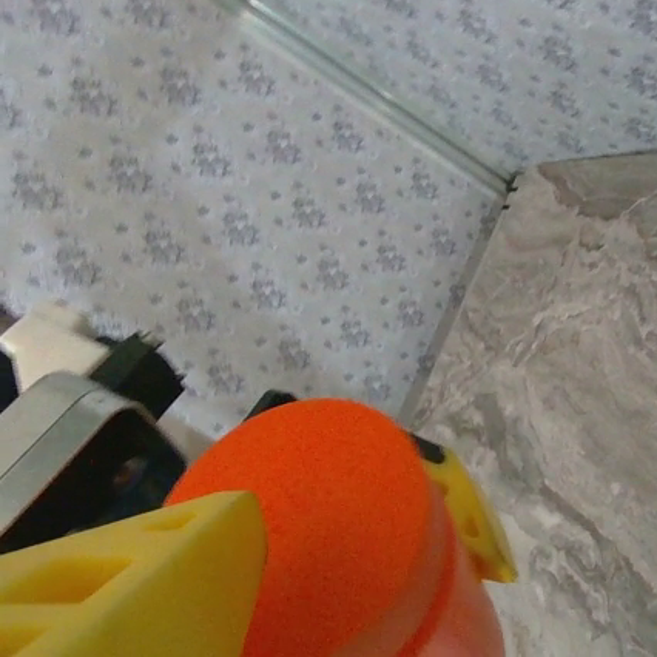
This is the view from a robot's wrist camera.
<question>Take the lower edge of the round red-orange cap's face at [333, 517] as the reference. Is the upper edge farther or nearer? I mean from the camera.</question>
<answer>Farther</answer>
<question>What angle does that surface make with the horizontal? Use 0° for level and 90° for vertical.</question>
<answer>42°</answer>
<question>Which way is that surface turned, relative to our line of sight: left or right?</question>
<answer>Left</answer>
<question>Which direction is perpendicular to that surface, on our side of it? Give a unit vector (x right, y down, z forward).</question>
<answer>[-0.29, -0.61, -0.74]</answer>
